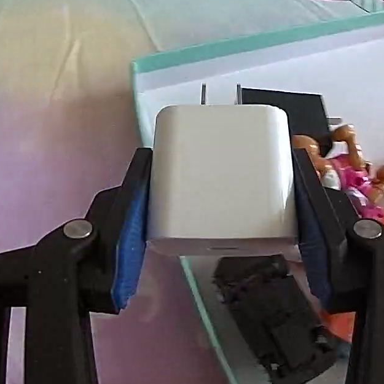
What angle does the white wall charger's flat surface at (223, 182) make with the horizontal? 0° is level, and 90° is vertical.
9°
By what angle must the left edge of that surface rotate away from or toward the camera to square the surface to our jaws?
0°
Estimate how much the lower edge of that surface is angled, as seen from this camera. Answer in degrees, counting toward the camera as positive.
16
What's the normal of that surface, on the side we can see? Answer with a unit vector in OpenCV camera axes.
[-0.05, -0.26, -0.97]
